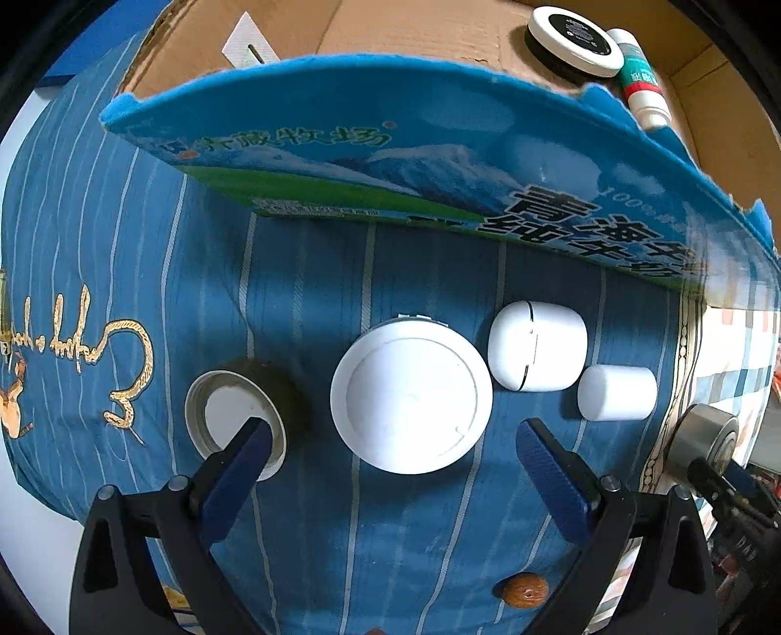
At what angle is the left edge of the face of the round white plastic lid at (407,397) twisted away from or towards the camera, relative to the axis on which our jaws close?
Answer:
Away by 1 degree
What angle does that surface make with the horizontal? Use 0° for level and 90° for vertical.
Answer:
1 degree
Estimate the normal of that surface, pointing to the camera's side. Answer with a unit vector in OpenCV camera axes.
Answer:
[-0.02, 0.05, -1.00]
